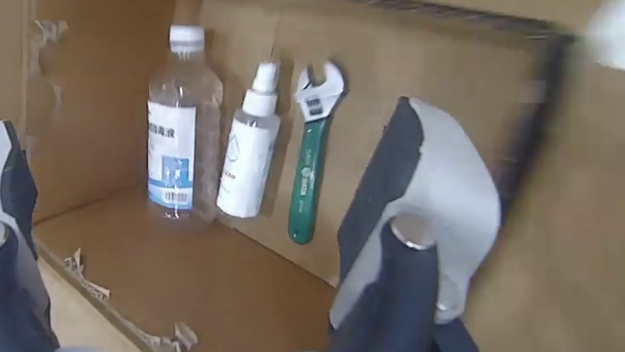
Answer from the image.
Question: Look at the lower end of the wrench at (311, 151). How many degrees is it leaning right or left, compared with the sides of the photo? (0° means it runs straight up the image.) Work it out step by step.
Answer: Ends: lower (297, 243); upper (323, 60)
Result: 8 degrees left

